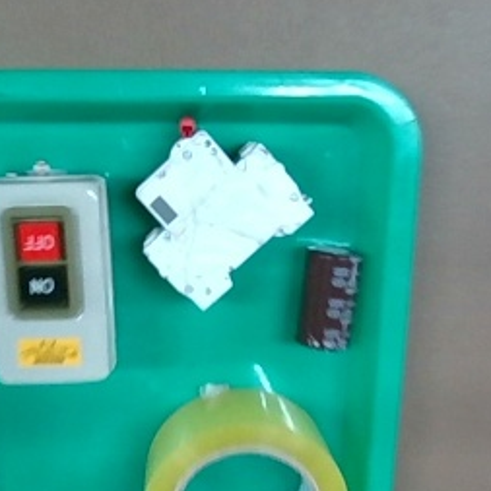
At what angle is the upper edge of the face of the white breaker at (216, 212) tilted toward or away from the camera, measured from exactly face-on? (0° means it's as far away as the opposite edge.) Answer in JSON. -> {"direction": "toward", "degrees": 7}
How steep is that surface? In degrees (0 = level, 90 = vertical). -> 1°
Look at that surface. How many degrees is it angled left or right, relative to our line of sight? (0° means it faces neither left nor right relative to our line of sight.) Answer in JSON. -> {"direction": "right", "degrees": 5}
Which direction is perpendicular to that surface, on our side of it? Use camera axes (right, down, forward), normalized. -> x=0.12, y=0.16, z=-0.98
